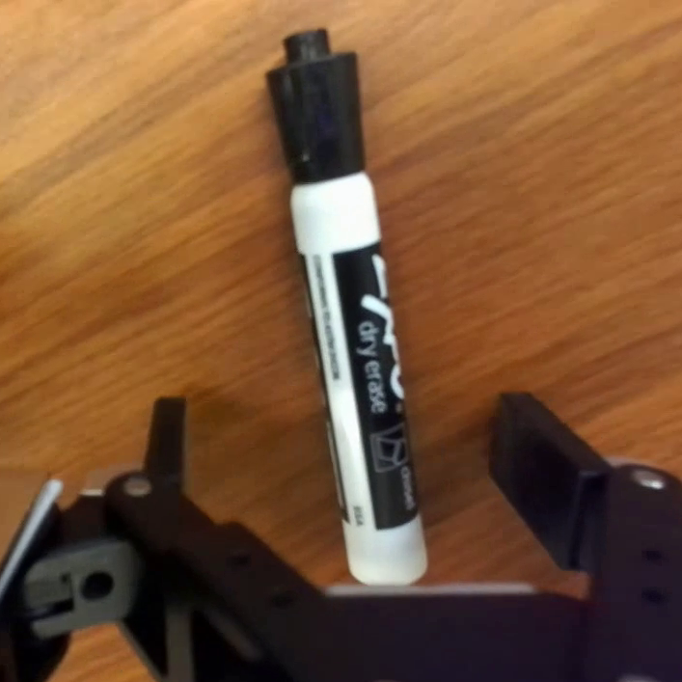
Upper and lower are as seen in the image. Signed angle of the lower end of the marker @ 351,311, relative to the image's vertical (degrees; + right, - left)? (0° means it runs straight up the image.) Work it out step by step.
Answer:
Ends: lower 398,585; upper 303,31
Result: 10
